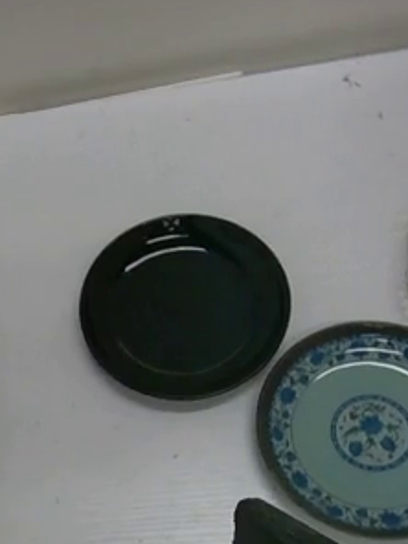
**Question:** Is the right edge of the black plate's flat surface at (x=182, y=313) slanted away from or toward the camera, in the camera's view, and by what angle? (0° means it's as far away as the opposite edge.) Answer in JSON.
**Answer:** {"direction": "away", "degrees": 1}

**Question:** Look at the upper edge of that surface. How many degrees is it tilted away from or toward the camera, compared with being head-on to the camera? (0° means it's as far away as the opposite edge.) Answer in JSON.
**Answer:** {"direction": "away", "degrees": 29}

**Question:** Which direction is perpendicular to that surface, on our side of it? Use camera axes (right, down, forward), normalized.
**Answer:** x=0.03, y=-0.53, z=-0.85

